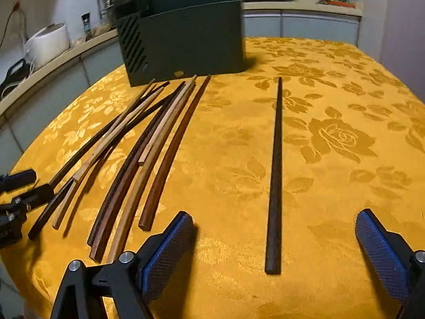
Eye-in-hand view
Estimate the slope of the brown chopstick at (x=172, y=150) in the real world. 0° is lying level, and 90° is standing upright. 1°.
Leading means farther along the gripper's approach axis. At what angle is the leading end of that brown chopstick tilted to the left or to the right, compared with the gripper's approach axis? To the left by 5°.
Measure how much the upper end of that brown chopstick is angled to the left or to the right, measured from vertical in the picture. To the right by 23°.
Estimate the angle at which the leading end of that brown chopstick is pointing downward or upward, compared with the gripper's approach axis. Upward by 26°.
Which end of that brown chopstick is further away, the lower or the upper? The upper end.
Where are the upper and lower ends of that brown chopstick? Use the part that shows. (x=210, y=75) and (x=143, y=230)
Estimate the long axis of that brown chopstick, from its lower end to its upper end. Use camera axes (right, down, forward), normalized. (0.14, -0.67, 0.73)
